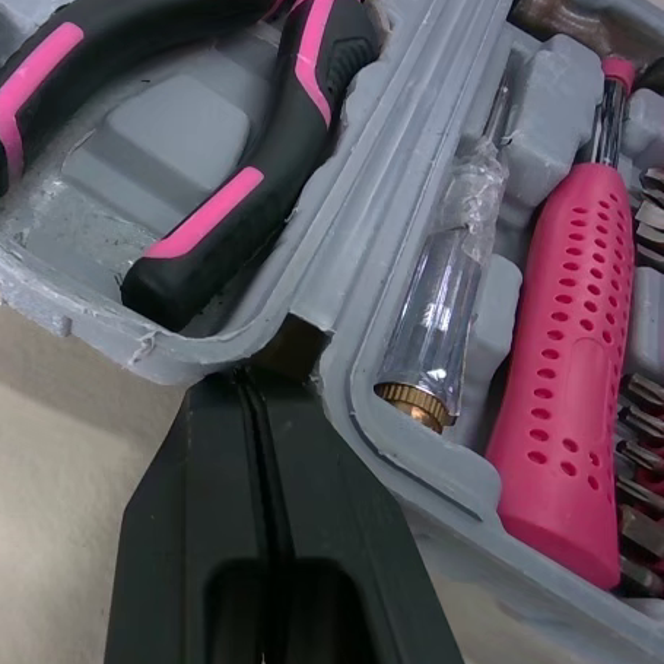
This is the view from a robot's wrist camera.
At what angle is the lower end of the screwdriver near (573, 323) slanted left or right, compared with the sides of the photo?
Left by 9 degrees.
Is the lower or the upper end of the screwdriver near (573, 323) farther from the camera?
Upper.
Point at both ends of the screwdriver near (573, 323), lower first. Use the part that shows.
(532, 568) and (615, 57)
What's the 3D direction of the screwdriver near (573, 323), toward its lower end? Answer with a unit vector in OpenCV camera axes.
(-0.32, 0.73, -0.60)
